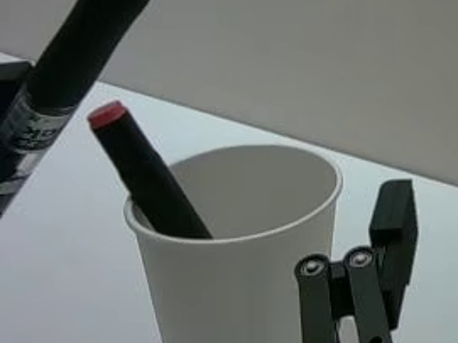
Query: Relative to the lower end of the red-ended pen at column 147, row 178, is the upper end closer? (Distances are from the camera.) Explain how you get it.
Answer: Ends: upper column 98, row 108; lower column 196, row 247
Axis, lower to upper (right, down, forward): [-0.51, -0.80, -0.31]
Result: Yes
